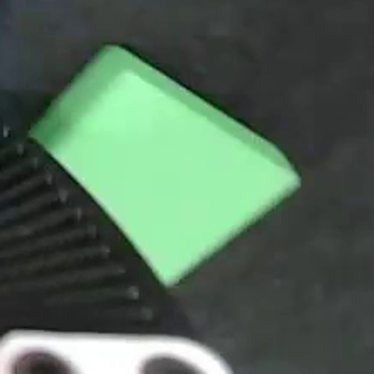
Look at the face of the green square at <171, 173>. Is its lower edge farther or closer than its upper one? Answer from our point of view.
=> farther
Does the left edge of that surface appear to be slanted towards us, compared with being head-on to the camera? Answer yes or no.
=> yes
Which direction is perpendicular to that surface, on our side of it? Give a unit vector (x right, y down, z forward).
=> [0.27, 0.64, -0.72]
